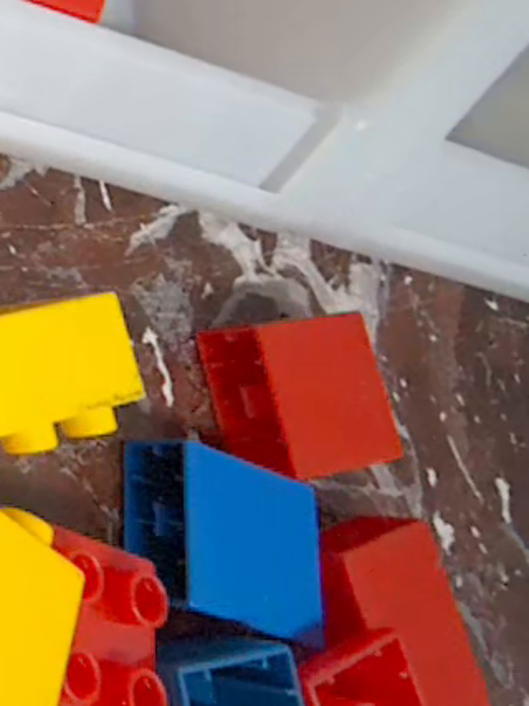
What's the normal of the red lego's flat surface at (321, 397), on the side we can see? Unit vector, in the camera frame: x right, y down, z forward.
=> x=0.81, y=-0.12, z=-0.57
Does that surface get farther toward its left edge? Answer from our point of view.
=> nope
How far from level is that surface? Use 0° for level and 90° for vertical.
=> 0°
